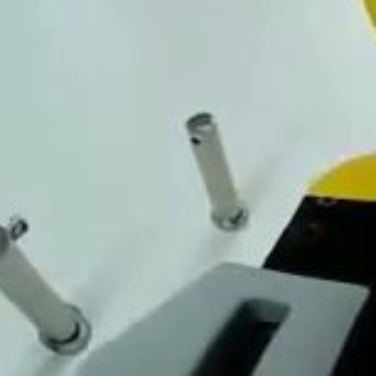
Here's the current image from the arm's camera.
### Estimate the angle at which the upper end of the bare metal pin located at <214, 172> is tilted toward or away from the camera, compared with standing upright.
0 degrees

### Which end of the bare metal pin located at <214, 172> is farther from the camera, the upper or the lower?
lower

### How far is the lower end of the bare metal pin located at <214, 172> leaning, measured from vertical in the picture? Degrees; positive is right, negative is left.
18

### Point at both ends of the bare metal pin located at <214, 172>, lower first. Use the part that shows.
<234, 230> and <197, 112>

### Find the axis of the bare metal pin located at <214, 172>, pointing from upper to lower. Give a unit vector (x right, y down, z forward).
x=0.22, y=0.65, z=0.72

